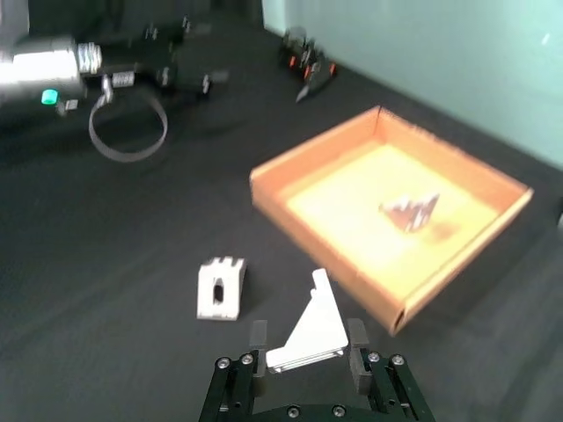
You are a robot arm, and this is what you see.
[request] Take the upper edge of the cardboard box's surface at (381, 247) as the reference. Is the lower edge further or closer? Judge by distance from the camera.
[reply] Closer
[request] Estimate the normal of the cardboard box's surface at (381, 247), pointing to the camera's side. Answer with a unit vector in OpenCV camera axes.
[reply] (0.00, -0.68, -0.74)
